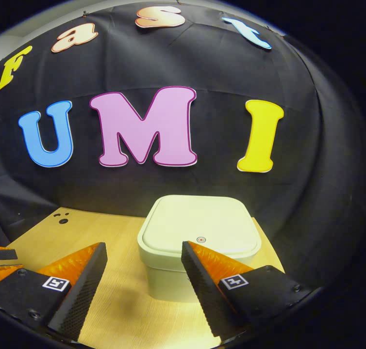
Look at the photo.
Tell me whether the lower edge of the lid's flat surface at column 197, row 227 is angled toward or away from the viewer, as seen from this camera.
toward
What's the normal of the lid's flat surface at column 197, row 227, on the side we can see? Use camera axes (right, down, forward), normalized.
x=0.00, y=-0.94, z=-0.33
